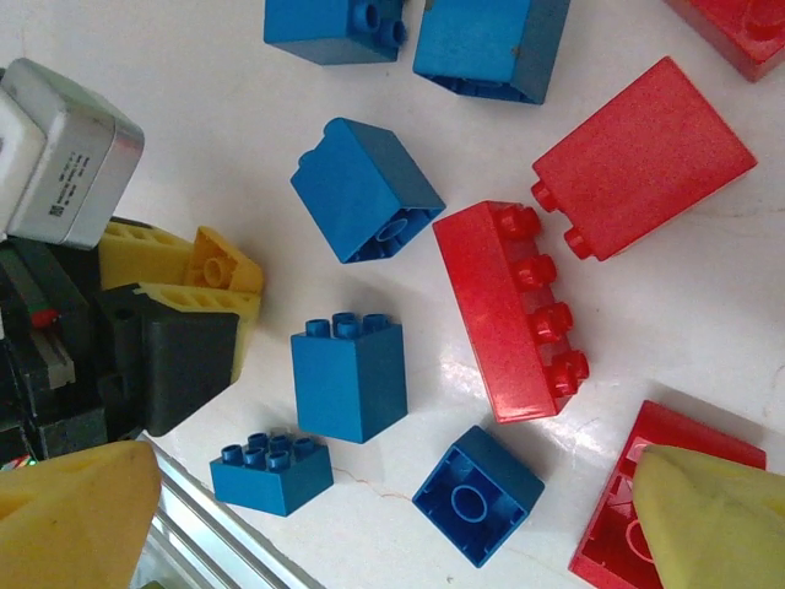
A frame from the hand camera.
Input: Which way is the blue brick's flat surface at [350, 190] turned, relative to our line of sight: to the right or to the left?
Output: To the left
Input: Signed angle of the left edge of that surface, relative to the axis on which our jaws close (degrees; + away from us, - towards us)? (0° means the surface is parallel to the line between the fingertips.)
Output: 32
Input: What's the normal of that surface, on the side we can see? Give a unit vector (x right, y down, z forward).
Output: (-0.54, 0.14, -0.83)
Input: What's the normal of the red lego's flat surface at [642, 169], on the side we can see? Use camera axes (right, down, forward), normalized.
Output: (-0.54, 0.13, -0.83)
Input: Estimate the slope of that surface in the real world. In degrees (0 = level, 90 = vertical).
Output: 0°
